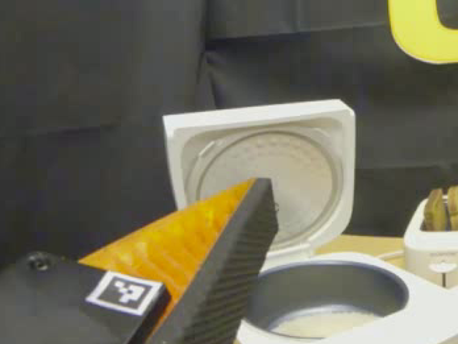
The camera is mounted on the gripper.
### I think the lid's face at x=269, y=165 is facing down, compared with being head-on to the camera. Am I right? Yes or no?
Yes.

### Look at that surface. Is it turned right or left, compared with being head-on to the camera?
Right.

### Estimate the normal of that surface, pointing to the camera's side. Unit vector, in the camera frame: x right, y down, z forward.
x=0.28, y=0.49, z=-0.83

